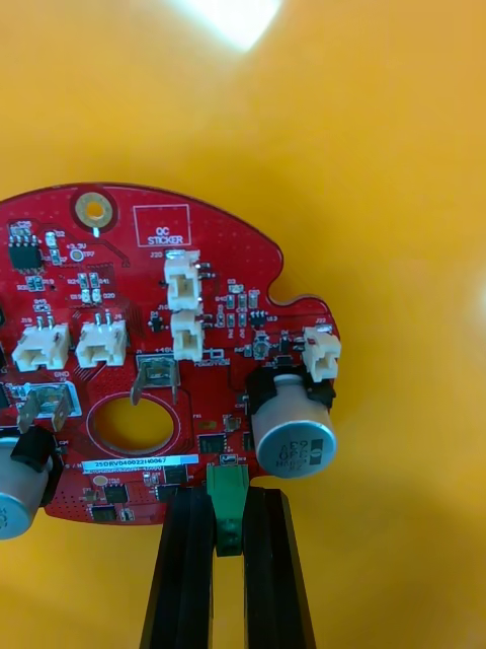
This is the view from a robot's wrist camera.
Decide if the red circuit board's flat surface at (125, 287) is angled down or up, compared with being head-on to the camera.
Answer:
down
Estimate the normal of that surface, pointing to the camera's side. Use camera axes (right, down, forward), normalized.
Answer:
x=0.08, y=0.49, z=-0.87
